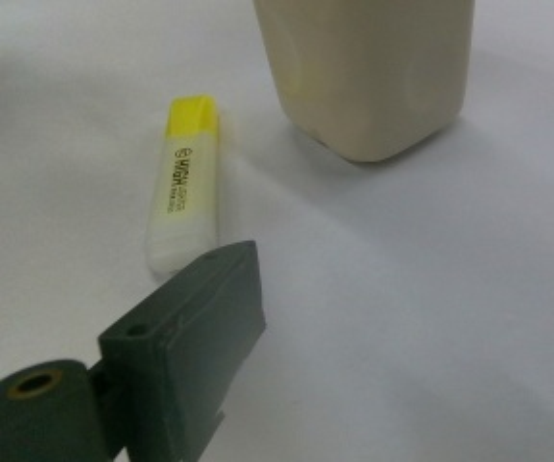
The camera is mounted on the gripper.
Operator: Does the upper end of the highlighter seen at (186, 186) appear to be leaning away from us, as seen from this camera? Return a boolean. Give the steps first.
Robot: Ends: upper (197, 93); lower (176, 278)
Axis, lower to upper (right, down, forward): [-0.07, -0.70, 0.71]
Result: true
